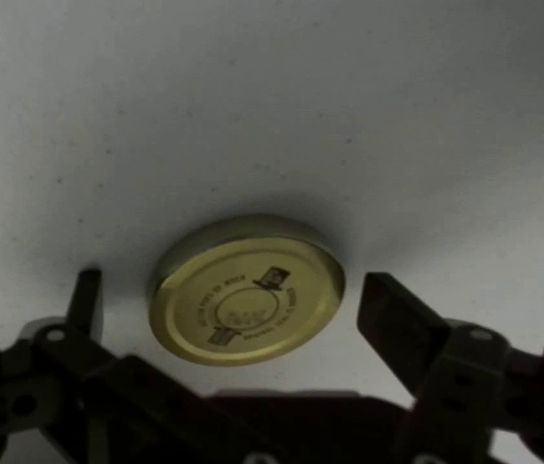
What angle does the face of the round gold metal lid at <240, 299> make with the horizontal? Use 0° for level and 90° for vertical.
2°
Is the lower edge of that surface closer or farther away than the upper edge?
farther away
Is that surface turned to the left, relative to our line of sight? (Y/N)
N
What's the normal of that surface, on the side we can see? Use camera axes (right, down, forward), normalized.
x=0.29, y=0.61, z=-0.74
